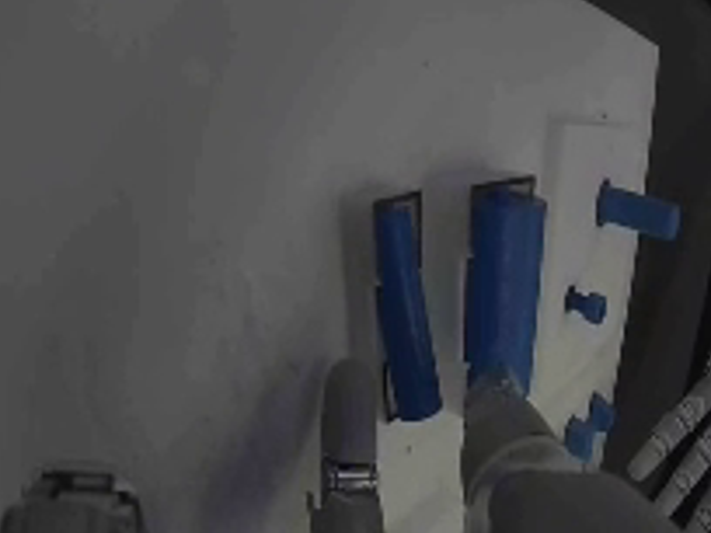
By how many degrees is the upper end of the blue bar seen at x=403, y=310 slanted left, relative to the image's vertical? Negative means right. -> 7
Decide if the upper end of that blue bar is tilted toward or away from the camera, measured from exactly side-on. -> Toward.
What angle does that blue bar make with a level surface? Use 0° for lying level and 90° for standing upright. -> 10°.
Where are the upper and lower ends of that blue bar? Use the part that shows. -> x=390, y=198 and x=416, y=420
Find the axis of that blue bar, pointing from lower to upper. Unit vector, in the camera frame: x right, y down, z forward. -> [-0.17, -0.98, -0.08]
